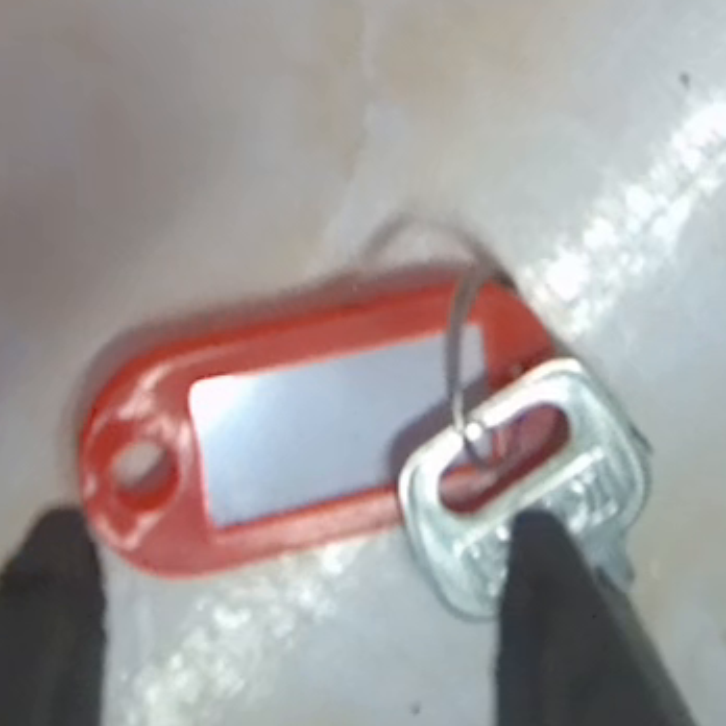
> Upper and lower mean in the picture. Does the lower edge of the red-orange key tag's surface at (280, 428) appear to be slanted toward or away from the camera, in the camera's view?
away
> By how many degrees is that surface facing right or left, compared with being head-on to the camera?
right by 12 degrees
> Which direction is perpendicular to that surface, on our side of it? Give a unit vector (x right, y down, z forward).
[0.24, 0.39, -0.89]
